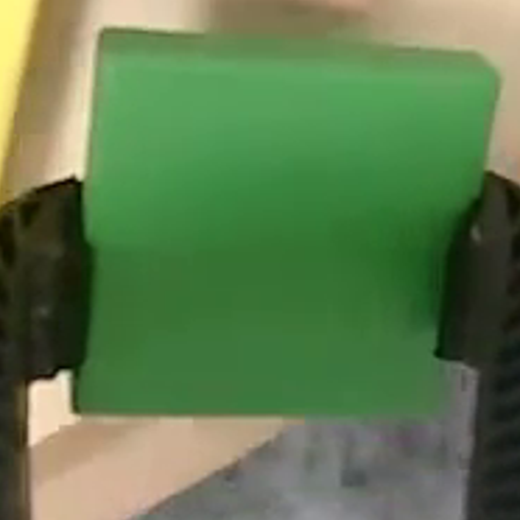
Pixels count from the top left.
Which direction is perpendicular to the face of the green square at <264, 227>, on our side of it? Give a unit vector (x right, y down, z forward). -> x=0.13, y=0.50, z=-0.86
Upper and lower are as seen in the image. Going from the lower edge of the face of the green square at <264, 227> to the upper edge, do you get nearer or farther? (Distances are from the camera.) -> nearer
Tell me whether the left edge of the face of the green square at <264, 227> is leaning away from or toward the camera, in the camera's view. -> toward
